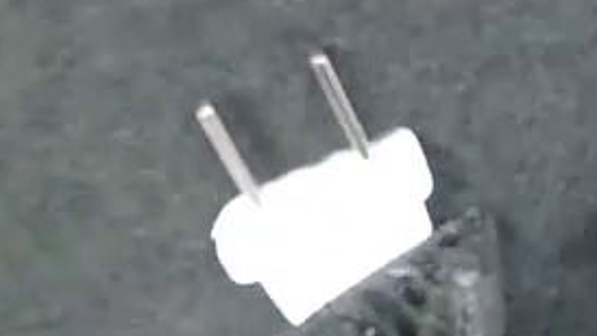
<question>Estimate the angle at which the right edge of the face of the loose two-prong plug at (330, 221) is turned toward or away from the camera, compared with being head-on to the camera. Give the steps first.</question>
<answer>Normal (right, down, forward): x=0.01, y=0.46, z=-0.89
Result: Away by 3 deg.</answer>
